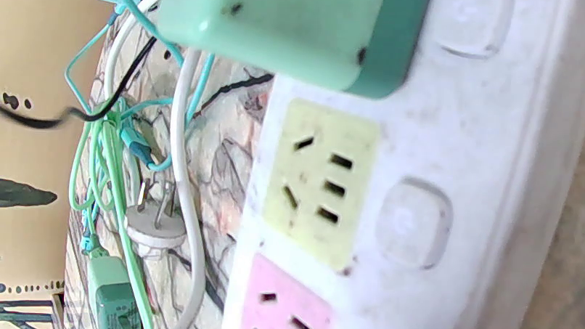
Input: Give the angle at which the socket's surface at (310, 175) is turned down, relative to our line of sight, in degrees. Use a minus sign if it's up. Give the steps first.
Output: Normal (right, down, forward): [-0.79, -0.09, -0.61]
Result: -7
